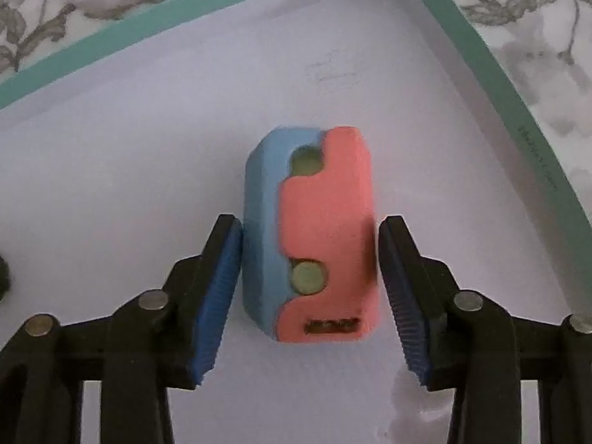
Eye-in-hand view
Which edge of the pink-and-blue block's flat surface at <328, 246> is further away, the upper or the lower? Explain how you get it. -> Normal (right, down, forward): [-0.05, -0.21, -0.98]
Result: The upper edge.
